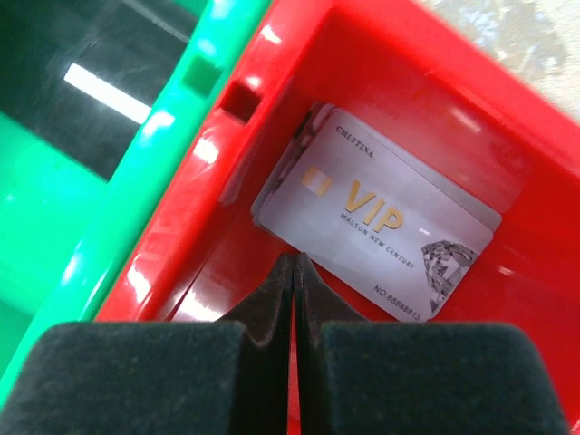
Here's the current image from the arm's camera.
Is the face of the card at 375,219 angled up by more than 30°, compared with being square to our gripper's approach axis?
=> yes
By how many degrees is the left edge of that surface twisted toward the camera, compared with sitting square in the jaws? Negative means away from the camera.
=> 1
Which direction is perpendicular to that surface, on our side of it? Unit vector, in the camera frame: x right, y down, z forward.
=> [0.00, 0.17, -0.99]
